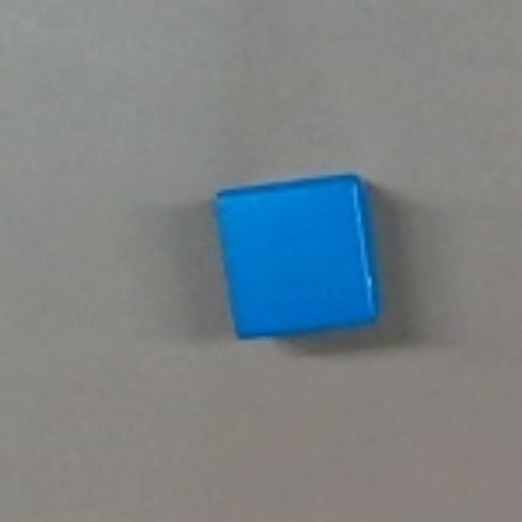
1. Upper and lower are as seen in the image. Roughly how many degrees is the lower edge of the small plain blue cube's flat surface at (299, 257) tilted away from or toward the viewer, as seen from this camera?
2° away from the viewer
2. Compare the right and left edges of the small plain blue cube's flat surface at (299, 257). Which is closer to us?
the right edge
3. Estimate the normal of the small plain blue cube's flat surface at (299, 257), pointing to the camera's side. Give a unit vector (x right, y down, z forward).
[-0.18, 0.04, -0.98]
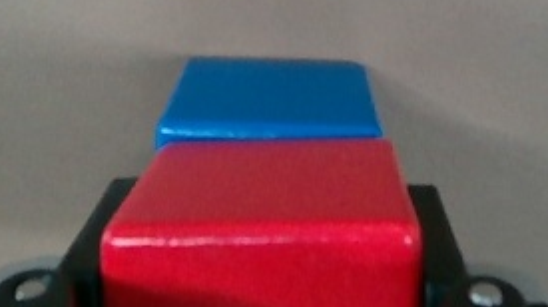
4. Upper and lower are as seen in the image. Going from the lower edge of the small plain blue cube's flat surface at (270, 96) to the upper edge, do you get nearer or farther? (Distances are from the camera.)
farther
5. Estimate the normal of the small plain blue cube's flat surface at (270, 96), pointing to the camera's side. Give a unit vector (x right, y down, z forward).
[0.02, -0.89, -0.46]
